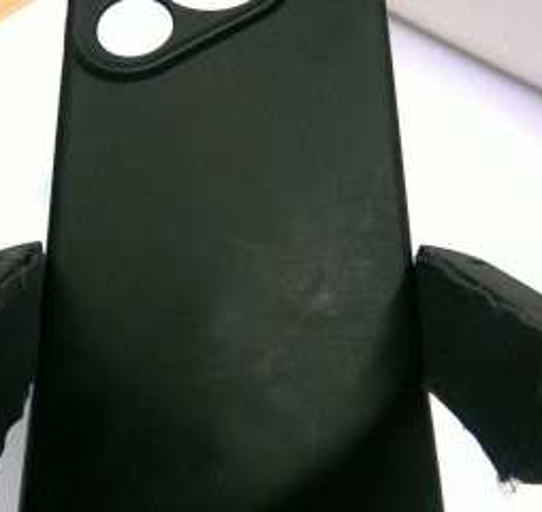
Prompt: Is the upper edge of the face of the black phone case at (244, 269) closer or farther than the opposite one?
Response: farther

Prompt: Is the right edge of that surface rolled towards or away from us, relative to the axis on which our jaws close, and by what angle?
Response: 0 degrees

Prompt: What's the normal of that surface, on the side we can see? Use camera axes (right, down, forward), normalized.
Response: [0.18, -0.19, -0.96]

